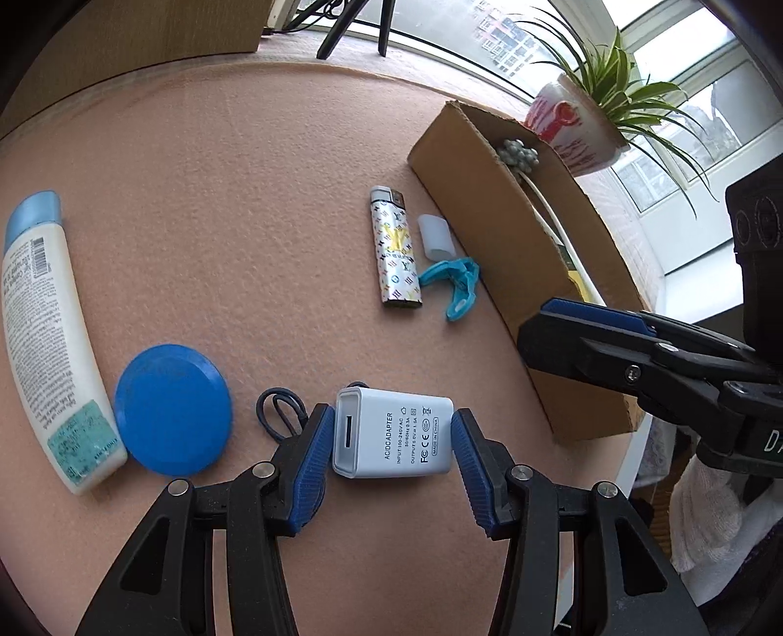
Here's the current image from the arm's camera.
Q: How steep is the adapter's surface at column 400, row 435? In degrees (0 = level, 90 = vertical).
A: 7 degrees.
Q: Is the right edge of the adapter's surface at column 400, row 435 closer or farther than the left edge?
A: Farther.
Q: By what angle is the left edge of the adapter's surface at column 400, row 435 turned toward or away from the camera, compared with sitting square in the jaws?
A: Toward by 28 degrees.
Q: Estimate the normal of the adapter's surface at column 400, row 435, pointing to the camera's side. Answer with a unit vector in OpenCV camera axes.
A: x=0.48, y=-0.25, z=-0.84
